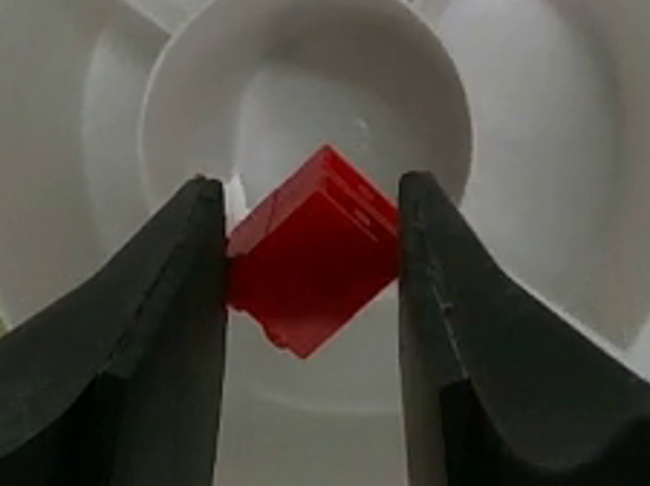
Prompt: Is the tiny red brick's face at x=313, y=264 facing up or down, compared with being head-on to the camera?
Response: Down

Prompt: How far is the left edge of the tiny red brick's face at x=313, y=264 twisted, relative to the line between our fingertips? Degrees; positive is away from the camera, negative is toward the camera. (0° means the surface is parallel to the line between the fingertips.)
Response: 1

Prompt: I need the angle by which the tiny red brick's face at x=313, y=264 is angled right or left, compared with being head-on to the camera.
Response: Left by 4 degrees

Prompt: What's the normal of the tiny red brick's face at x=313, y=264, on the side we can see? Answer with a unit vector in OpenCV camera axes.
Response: x=-0.04, y=0.46, z=-0.89

